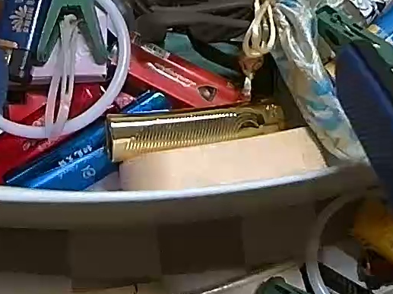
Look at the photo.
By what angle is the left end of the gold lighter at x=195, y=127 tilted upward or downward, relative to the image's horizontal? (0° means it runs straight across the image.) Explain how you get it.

Ends: left x=106, y=138; right x=284, y=112
Result: down by 8°

